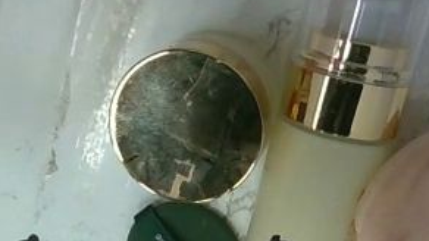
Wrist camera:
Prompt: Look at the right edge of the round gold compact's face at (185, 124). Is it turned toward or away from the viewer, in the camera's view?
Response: toward the viewer

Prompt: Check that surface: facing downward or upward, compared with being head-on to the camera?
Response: downward

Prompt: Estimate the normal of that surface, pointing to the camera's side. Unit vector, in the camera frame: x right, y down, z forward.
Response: x=-0.18, y=0.24, z=-0.95

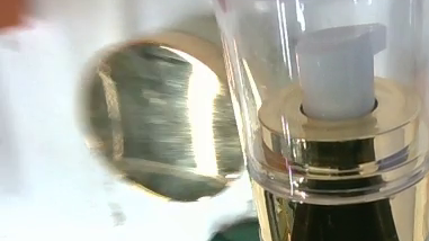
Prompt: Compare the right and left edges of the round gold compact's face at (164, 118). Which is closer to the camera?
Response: the right edge

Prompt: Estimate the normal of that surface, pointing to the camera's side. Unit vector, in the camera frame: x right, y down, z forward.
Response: x=-0.33, y=0.33, z=-0.88

